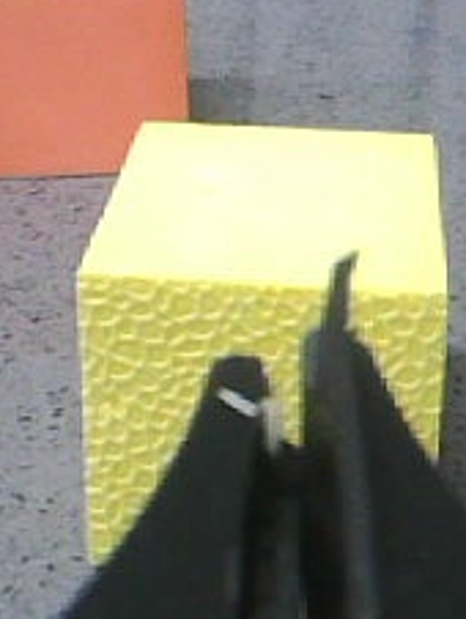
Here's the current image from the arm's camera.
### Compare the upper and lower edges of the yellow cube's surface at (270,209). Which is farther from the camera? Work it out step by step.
Normal (right, down, forward): [0.00, -0.85, -0.53]
Result: upper

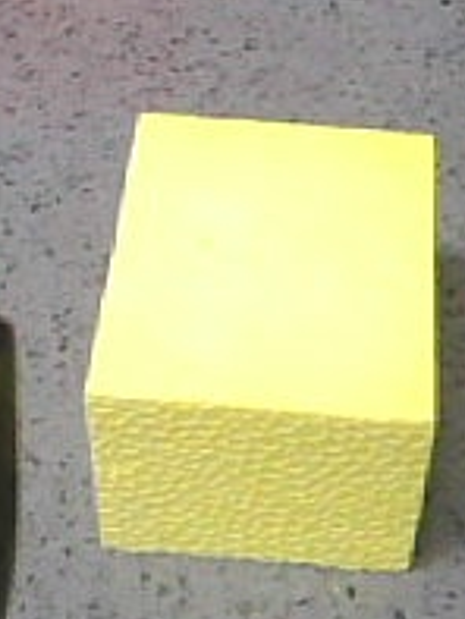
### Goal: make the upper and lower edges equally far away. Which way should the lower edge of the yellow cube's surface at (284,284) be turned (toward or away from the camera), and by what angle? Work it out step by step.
Normal (right, down, forward): [-0.01, -0.53, -0.85]
Result: turn it 33 deg away from the camera

